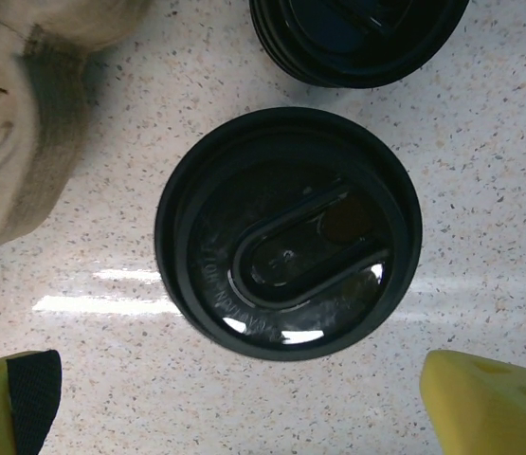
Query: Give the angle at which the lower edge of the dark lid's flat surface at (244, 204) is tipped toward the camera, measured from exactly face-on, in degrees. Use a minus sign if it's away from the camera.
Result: -13
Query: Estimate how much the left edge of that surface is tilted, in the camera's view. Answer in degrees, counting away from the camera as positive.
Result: 4
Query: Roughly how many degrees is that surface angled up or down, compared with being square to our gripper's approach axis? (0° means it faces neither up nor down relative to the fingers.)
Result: 9 degrees up.
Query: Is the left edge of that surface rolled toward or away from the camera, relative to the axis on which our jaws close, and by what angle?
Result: 6 degrees away.
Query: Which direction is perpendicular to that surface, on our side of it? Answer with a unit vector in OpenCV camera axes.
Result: x=-0.02, y=0.28, z=-0.96
